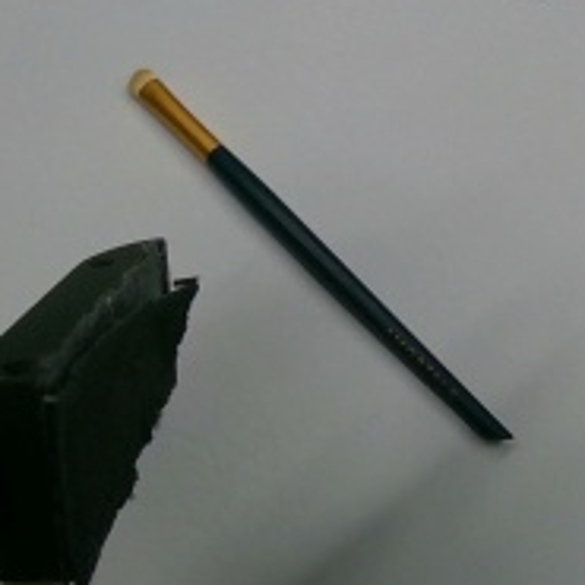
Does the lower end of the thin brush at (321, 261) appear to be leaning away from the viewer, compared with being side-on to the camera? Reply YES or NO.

NO

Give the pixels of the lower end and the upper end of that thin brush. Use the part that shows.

(504, 444) and (136, 75)

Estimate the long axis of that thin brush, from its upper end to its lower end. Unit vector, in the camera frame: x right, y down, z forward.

(0.64, 0.67, -0.38)

